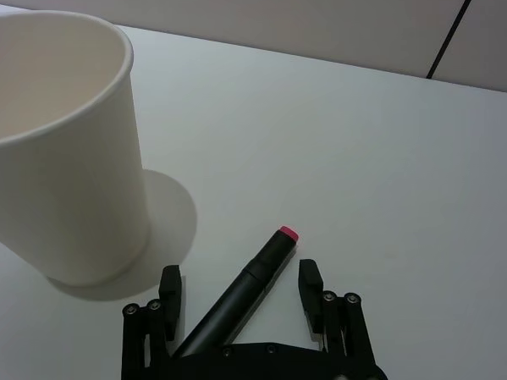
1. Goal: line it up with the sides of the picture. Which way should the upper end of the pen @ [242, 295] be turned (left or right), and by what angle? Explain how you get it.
Ends: upper [294, 231]; lower [183, 367]
Result: turn it left by 39°
